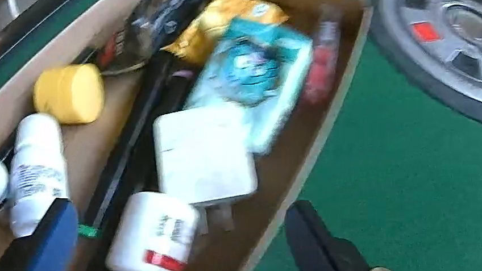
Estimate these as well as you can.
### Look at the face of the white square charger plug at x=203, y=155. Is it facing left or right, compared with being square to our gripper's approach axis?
Left

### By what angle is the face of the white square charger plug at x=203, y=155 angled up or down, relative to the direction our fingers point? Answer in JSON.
{"direction": "up", "degrees": 39}

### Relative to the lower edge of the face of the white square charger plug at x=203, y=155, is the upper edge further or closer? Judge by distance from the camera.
Further

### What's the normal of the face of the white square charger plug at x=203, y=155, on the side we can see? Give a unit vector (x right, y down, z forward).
(-0.05, -0.34, -0.94)

